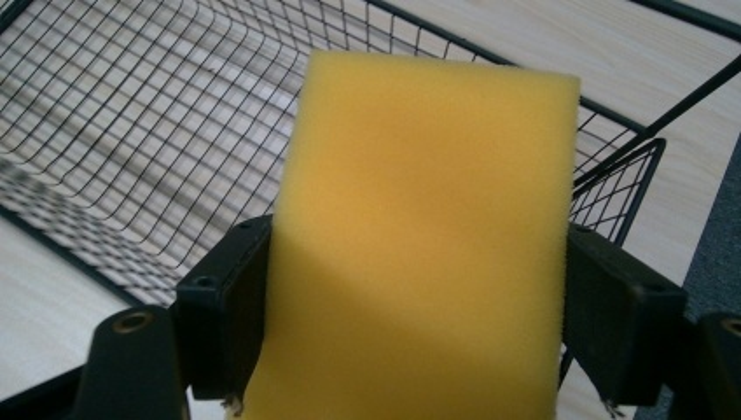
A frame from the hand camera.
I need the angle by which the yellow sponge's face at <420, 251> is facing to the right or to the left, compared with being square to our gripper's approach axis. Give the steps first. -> Normal (right, down, forward): (-0.07, -0.14, -0.99)
Fingers: (-0.01, -0.31, 0.95)
Result: 5 deg to the left.
